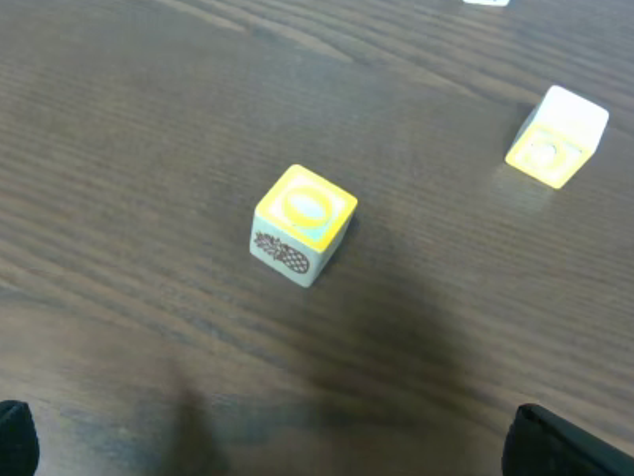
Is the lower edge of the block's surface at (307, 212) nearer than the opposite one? yep
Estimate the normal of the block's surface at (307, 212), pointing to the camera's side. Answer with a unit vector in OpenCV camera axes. x=0.18, y=-0.49, z=-0.85
